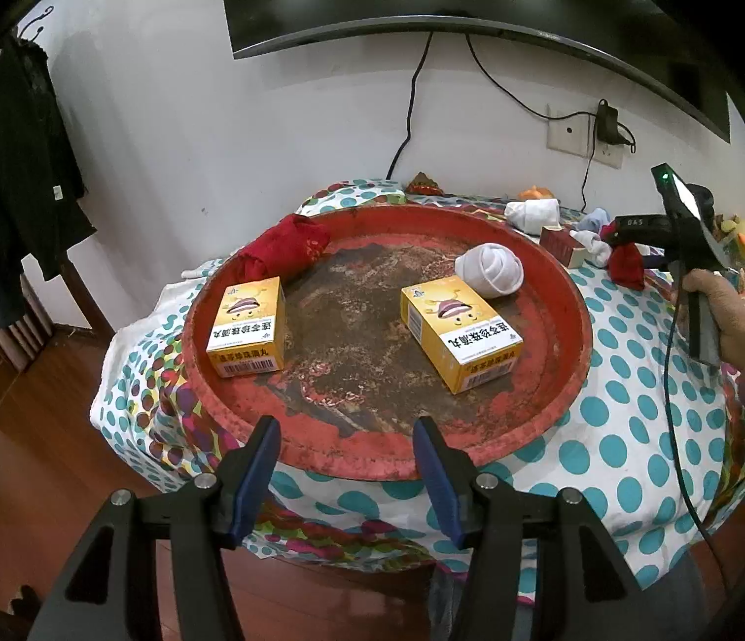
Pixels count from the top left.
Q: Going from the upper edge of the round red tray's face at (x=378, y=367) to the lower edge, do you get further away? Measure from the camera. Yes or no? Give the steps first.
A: Normal (right, down, forward): [-0.06, -0.77, -0.64]
Result: No.
